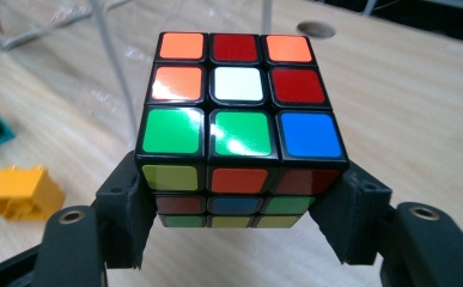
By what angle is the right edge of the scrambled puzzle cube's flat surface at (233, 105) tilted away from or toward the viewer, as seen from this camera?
6° away from the viewer.
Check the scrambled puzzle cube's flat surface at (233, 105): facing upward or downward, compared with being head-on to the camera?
Upward.
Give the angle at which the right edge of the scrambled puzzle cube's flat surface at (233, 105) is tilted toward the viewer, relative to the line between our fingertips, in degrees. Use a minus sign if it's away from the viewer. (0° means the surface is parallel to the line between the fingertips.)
0
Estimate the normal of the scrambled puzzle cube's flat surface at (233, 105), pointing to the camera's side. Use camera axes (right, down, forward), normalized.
(0.08, -0.50, -0.86)
